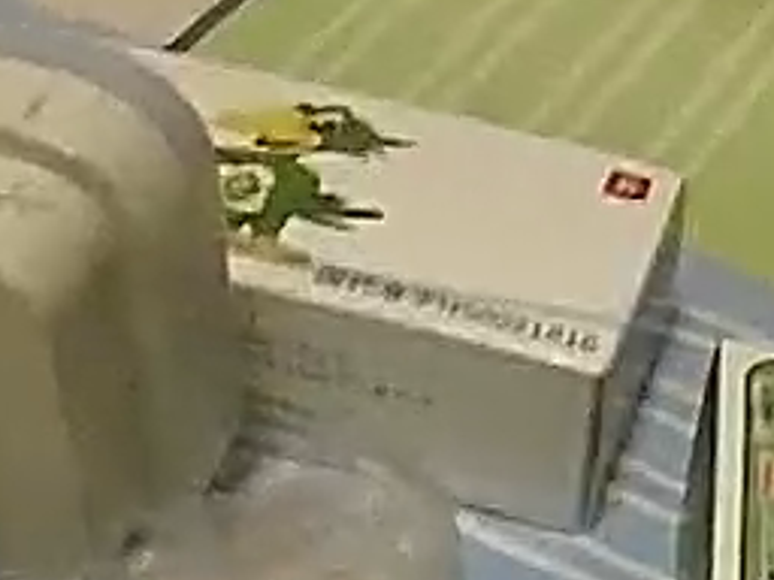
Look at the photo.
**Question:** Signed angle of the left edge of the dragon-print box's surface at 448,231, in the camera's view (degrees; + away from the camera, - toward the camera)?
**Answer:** -5

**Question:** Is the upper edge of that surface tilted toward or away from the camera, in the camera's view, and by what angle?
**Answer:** Away from the camera by 49 deg

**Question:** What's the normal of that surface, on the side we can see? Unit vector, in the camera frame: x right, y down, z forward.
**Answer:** x=0.04, y=-0.74, z=-0.67

